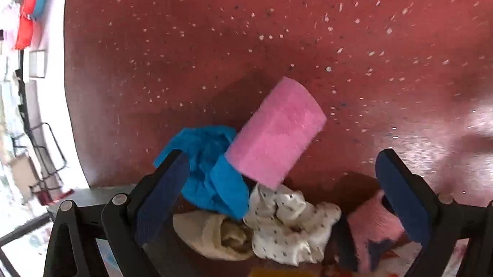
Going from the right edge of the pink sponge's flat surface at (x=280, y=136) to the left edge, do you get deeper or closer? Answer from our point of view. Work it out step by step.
Normal (right, down, forward): (0.36, 0.33, -0.87)
Result: Closer.
